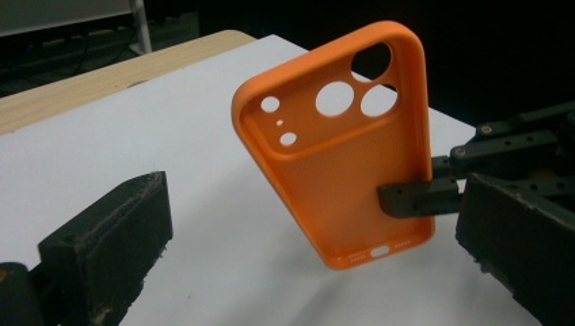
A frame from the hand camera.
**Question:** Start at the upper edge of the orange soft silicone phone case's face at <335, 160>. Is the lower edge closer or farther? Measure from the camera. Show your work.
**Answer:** Normal (right, down, forward): (0.12, 0.64, -0.76)
Result: Farther

